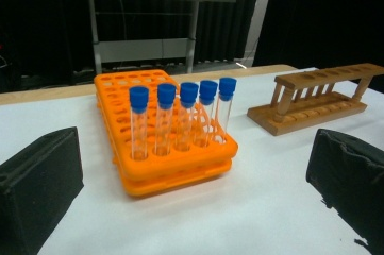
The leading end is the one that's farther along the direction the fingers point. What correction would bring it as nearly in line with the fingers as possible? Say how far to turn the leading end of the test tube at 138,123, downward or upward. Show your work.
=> Ends: lower 139,160; upper 138,86
Axis, upper to lower (right, down, forward): (-0.12, 0.84, 0.54)
Fingers: (-0.08, -0.32, 0.95)
Result: turn it 75 degrees up
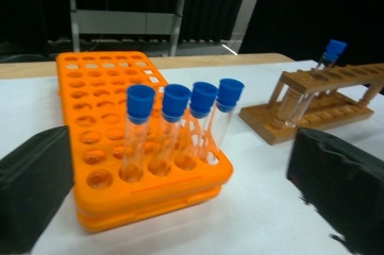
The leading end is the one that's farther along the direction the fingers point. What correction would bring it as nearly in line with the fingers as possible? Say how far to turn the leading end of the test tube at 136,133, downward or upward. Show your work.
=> Ends: lower 130,182; upper 141,84
Axis, upper to lower (right, down, forward): (-0.23, 0.75, 0.62)
Fingers: (-0.13, -0.32, 0.94)
Result: turn it 68 degrees up
